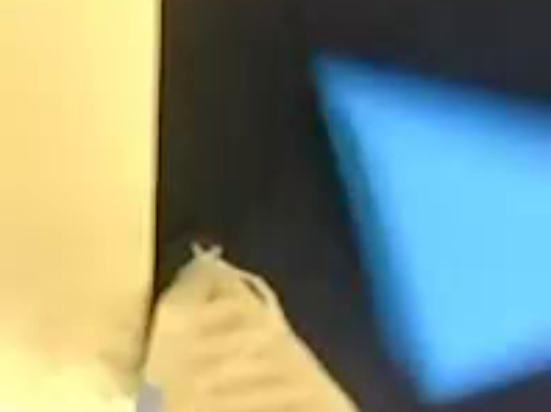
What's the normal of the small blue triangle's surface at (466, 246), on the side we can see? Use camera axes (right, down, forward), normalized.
(0.39, 0.55, -0.74)

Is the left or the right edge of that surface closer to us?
The left edge

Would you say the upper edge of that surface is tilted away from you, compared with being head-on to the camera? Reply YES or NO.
NO

